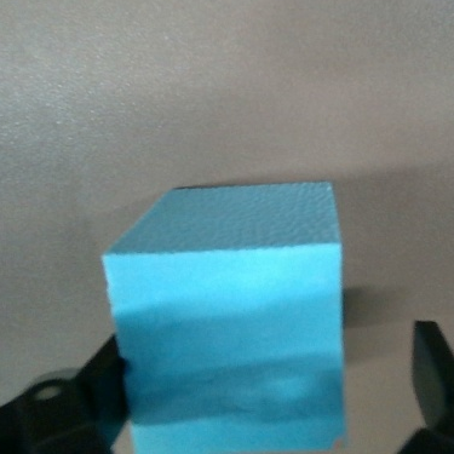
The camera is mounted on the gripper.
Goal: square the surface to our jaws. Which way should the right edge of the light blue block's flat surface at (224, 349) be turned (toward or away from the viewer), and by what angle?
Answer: Turn it 1° away from the viewer.
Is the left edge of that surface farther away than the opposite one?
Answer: Yes.
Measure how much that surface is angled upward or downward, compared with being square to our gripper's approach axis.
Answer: 9° downward.
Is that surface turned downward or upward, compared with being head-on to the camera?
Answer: Downward.
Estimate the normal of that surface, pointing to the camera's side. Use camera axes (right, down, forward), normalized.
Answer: (-0.18, 0.36, -0.91)
